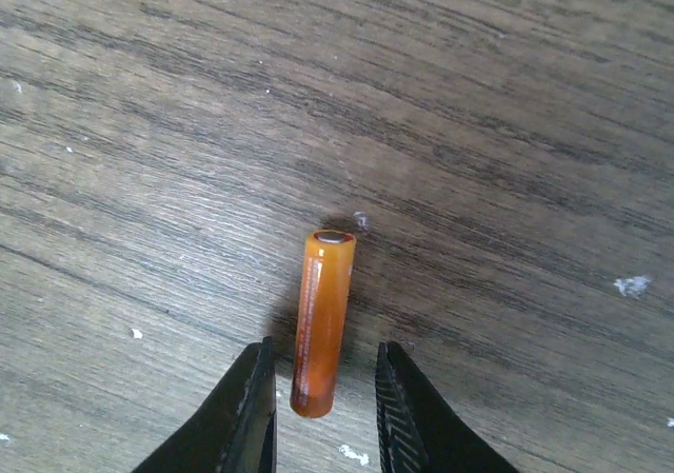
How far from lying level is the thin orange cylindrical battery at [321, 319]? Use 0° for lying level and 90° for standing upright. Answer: 1°.
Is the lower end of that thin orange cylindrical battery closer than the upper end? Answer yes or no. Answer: No.
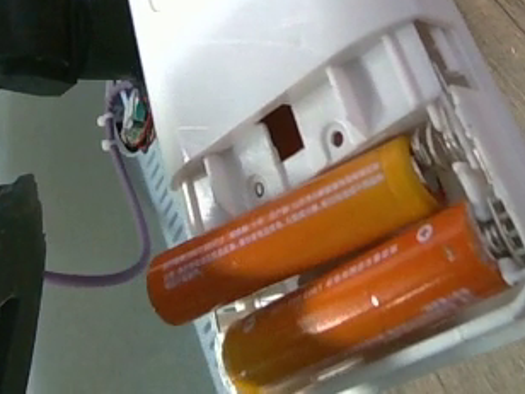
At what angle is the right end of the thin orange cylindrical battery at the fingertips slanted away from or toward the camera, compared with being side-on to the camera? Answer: 32° toward.
